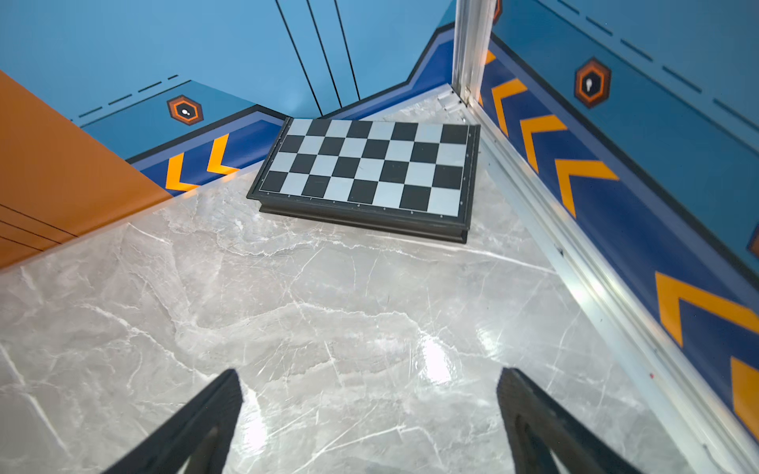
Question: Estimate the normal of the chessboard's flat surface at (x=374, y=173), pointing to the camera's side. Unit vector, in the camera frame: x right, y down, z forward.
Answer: x=-0.17, y=-0.44, z=-0.88

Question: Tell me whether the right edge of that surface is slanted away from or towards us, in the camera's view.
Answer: Towards us

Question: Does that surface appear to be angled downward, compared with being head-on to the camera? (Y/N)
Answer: N

